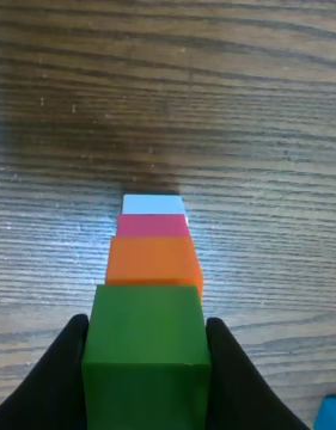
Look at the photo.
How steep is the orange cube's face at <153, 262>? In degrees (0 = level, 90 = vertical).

87°.

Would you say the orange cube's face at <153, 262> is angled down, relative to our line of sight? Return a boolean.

False

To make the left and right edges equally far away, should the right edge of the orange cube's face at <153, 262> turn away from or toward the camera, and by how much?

Turn it 1° toward the camera.

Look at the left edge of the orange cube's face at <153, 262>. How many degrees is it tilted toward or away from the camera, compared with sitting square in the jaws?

1° away.

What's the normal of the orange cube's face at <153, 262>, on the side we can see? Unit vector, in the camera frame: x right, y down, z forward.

x=0.02, y=-0.91, z=-0.41

